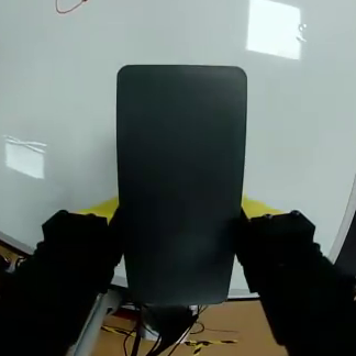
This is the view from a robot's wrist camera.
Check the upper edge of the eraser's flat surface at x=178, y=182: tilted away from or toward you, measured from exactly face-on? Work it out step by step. Normal (right, down, forward): (0.01, 0.31, -0.95)
Result: Toward.
